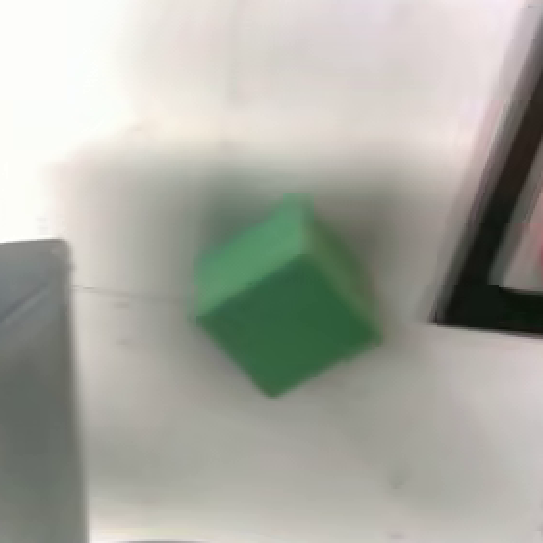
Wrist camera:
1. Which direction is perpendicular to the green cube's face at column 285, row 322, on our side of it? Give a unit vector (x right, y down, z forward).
[0.03, 0.50, -0.86]
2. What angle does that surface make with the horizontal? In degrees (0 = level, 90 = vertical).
0 deg
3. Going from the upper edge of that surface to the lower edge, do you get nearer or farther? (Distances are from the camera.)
farther
